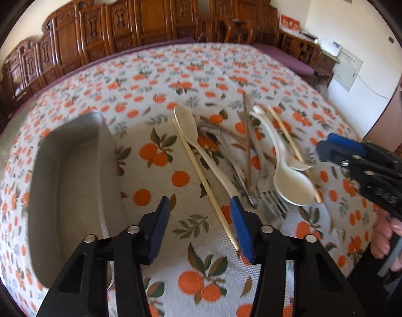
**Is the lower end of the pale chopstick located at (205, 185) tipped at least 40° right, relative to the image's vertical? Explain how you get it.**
Ends: lower (238, 250); upper (173, 118)
Result: no

